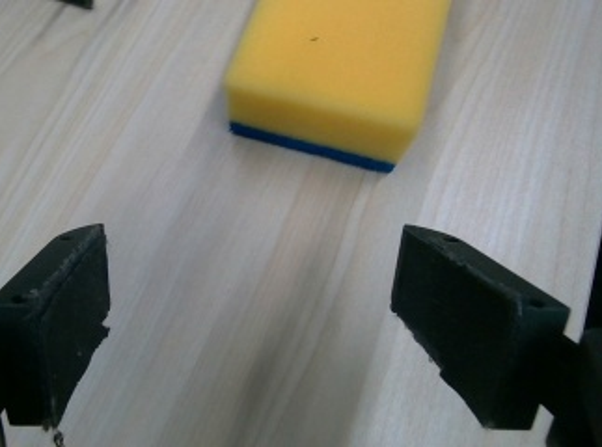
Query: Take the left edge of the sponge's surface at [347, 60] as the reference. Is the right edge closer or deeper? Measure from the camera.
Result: deeper
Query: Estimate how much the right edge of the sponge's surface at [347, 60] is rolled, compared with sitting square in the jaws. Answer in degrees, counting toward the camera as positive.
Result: 5
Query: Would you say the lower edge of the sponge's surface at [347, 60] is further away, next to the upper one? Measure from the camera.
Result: no
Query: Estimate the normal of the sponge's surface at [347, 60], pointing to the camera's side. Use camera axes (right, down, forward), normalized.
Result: (0.10, -0.34, -0.94)
